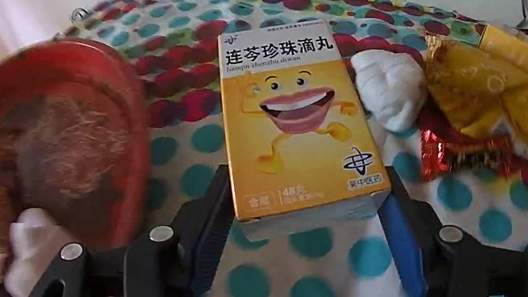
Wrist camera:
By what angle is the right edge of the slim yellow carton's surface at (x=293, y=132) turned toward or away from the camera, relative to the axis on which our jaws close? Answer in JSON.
{"direction": "toward", "degrees": 1}
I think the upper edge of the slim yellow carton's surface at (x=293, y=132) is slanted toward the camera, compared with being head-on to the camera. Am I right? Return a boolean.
False
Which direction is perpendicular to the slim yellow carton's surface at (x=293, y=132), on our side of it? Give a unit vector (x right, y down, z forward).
[-0.11, -0.45, -0.89]
